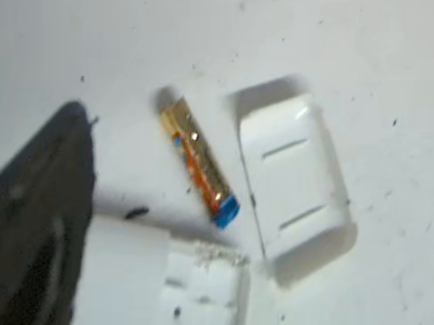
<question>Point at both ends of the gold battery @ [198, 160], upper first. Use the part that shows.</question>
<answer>[169, 103] and [230, 221]</answer>
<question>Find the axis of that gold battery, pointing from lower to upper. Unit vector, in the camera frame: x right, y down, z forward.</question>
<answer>[-0.56, -0.83, -0.05]</answer>
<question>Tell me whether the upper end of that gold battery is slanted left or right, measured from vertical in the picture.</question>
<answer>left</answer>
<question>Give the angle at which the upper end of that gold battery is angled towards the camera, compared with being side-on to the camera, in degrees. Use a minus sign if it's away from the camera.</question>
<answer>2</answer>
